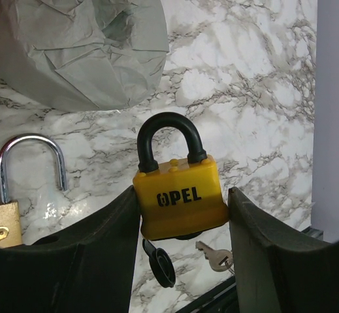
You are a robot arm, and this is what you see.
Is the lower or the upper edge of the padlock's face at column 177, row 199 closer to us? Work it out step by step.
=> Normal (right, down, forward): x=-0.03, y=0.17, z=-0.99
Result: upper
